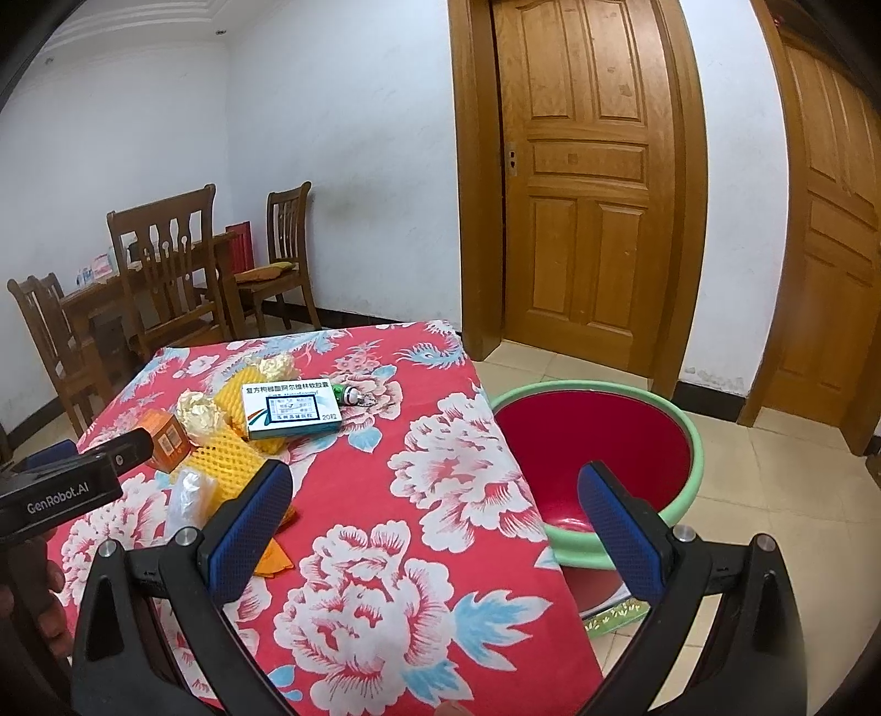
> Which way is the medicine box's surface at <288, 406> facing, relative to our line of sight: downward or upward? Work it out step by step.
Normal (right, down, forward): [0.45, -0.65, -0.62]
Result: upward
